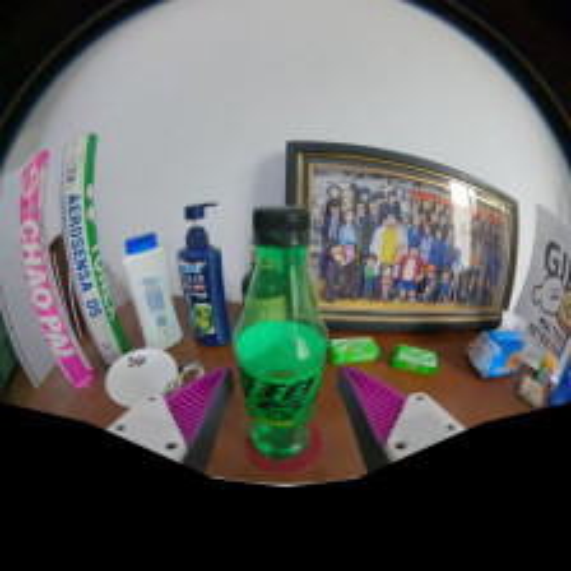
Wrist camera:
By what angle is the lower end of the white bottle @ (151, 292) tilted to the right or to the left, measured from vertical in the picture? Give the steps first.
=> Ends: lower (167, 347); upper (140, 236)
Result: Right by 14 degrees
